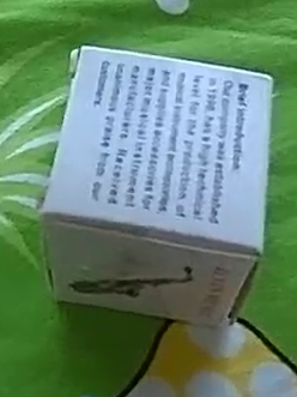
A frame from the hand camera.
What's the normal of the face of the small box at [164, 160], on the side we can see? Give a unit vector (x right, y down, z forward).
x=0.07, y=-0.47, z=-0.88
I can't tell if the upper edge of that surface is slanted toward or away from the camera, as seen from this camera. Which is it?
Away.
